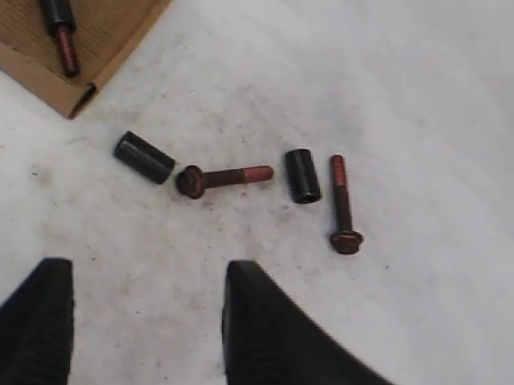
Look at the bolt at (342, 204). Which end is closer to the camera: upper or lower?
Lower.
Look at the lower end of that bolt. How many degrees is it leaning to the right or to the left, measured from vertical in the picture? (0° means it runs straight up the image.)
8° right.
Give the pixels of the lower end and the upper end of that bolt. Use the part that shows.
(348, 254) and (335, 155)
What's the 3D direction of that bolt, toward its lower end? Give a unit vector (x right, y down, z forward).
x=0.01, y=0.83, z=-0.56
